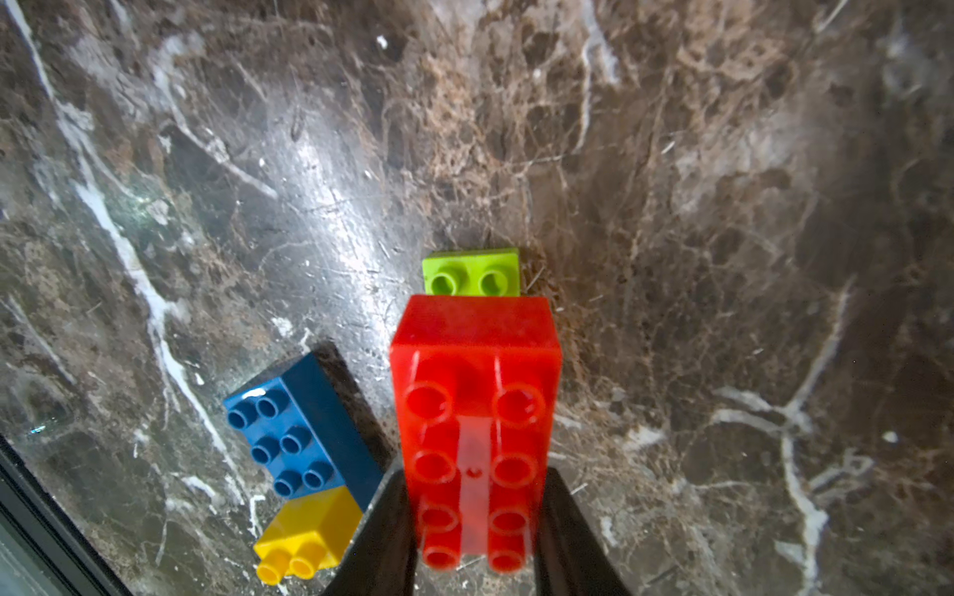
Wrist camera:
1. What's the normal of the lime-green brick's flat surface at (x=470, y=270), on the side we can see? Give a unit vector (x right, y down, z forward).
(-0.16, 0.23, -0.96)
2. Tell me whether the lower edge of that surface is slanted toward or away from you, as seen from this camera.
Away.
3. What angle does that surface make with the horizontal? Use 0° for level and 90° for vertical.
6 deg.
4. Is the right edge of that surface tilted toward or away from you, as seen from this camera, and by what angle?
10 deg toward.
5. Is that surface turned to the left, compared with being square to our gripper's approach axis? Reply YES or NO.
YES
